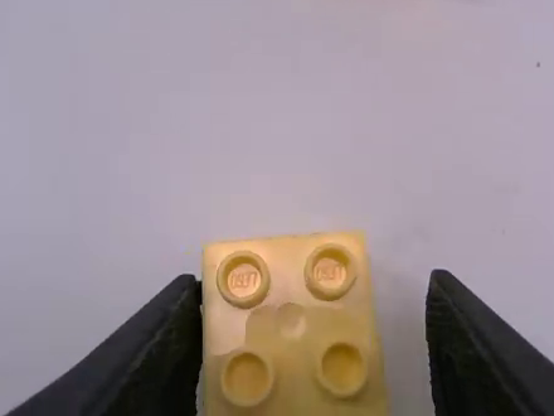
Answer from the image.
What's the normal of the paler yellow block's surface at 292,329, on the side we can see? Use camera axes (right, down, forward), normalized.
(0.00, -0.28, -0.96)
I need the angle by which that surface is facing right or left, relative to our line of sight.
2° right.
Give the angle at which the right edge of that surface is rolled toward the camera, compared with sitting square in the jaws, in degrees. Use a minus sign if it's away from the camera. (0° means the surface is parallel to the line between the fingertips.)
-4
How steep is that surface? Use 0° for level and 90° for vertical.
0°.
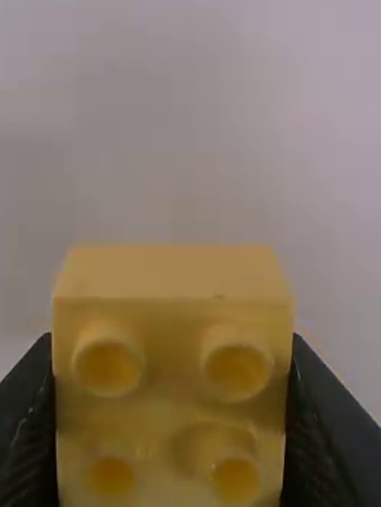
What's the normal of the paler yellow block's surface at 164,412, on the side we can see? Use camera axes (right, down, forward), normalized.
(0.04, 0.21, -0.98)
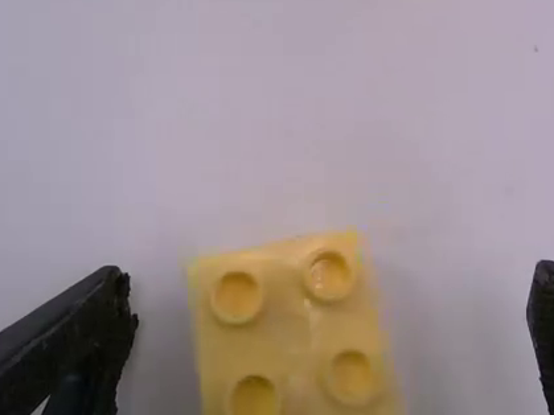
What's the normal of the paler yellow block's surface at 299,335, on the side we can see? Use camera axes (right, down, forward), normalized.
(0.15, -0.18, -0.97)
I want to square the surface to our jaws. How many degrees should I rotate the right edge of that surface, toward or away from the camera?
Turn it 15° toward the camera.
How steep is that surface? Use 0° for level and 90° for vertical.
3°.
